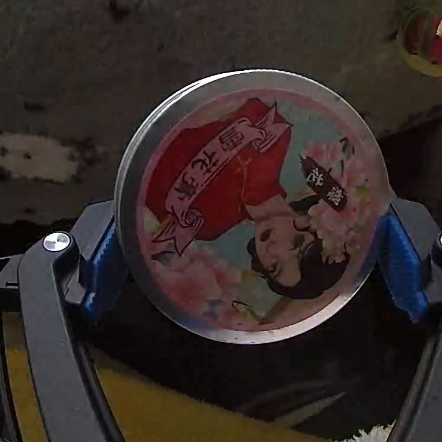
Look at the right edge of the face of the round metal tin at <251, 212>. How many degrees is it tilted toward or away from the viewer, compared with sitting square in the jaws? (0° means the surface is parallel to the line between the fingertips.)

16° away from the viewer.

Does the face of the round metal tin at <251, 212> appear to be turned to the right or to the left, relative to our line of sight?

To the right.

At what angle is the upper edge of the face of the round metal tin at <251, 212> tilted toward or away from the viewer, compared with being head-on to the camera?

7° toward the viewer.

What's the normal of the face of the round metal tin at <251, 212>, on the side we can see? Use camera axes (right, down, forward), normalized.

(0.20, 0.15, -0.97)

